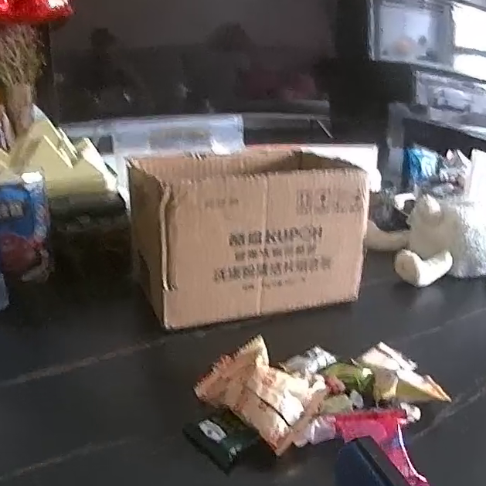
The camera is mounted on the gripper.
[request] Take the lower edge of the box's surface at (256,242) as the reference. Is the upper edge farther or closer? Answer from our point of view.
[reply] closer
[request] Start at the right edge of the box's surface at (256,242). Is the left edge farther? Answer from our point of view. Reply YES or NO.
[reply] NO
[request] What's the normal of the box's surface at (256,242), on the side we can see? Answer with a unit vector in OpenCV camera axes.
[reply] (0.38, 0.35, -0.86)
